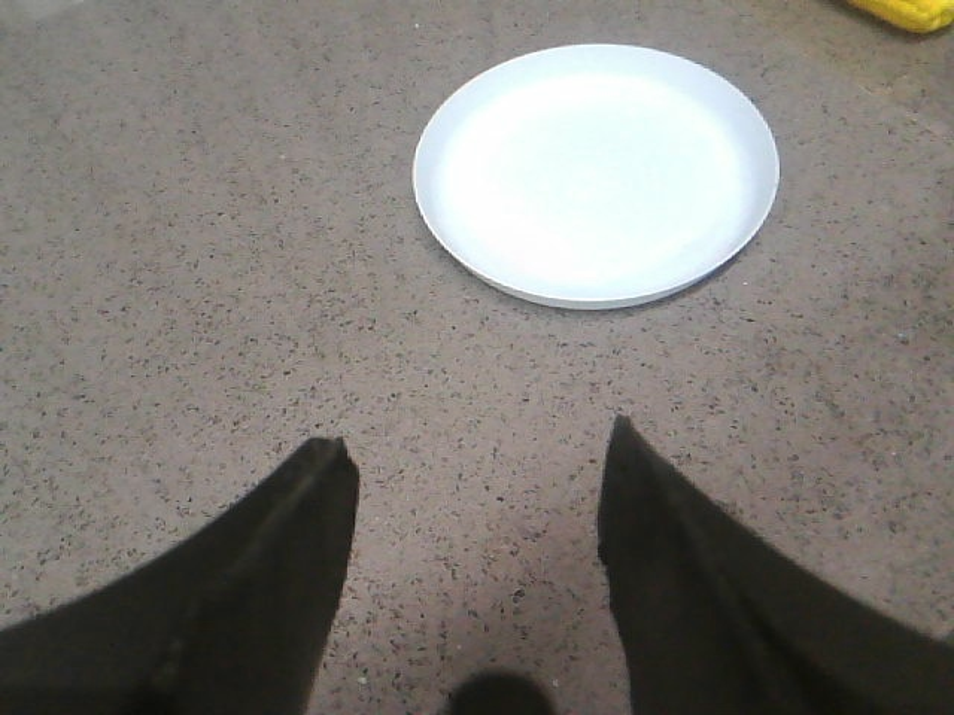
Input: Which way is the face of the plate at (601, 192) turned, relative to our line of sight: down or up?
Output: Up.
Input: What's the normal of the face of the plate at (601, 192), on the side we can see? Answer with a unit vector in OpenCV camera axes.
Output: x=-0.10, y=-0.52, z=-0.85
